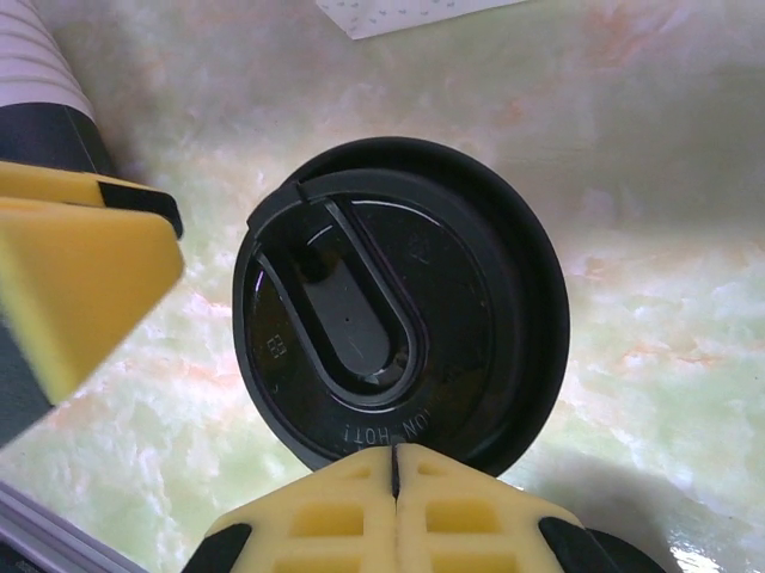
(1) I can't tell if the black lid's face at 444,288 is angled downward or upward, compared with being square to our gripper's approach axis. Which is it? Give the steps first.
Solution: Normal (right, down, forward): [-0.36, 0.12, -0.93]
Fingers: [0.01, -0.42, 0.91]
Result: Upward.
